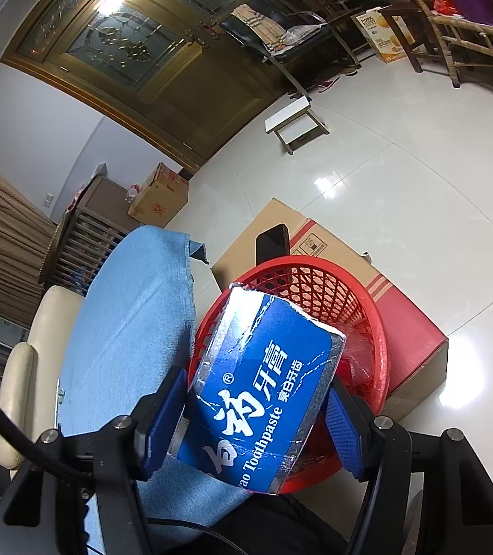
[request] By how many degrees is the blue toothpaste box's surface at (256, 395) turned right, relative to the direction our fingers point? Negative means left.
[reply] -7
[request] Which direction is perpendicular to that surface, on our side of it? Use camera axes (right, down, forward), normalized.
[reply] x=-0.11, y=-0.26, z=-0.96
